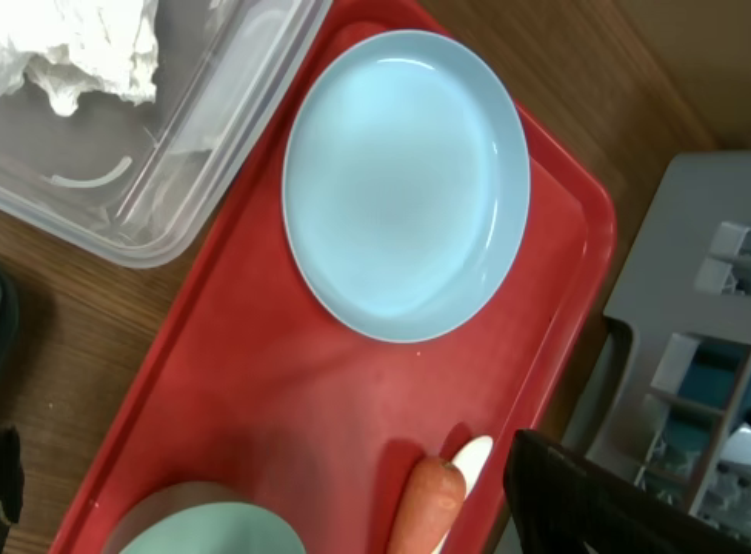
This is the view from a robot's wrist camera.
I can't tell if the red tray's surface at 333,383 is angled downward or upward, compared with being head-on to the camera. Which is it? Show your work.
Normal (right, down, forward): [0.58, 0.13, -0.81]
Result: Down.

